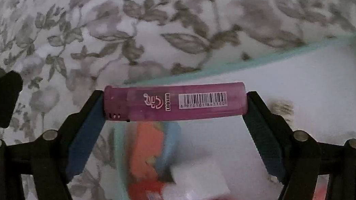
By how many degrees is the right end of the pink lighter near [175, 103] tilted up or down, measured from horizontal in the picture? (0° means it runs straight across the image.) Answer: Up by 2°
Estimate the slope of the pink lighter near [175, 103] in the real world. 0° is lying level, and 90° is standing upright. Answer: 16°
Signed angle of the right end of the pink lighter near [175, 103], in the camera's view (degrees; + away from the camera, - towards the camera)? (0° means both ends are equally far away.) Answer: 5
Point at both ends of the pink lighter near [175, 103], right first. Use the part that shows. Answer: [246, 98] and [103, 103]
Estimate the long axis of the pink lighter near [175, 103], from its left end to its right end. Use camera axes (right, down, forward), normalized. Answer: x=1.00, y=-0.04, z=0.09
